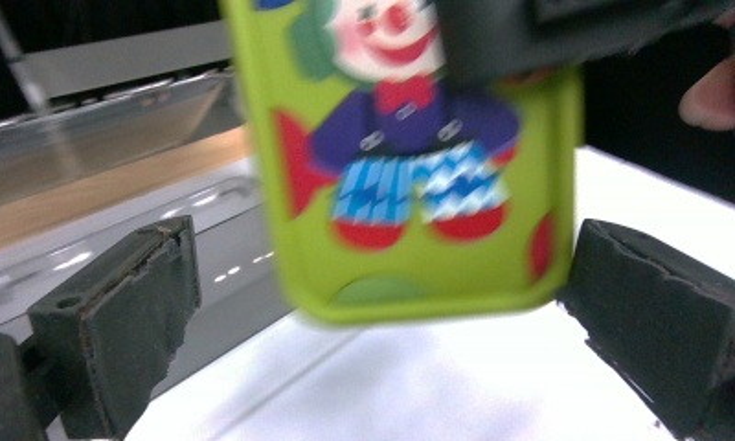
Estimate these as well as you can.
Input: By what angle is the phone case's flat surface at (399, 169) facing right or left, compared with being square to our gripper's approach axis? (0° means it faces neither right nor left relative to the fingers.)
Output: Left by 5°.
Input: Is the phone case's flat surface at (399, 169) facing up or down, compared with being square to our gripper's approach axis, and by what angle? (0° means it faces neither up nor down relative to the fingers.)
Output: Up by 5°.
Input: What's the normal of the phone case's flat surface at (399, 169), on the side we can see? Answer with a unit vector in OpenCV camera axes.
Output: x=-0.03, y=0.22, z=-0.98
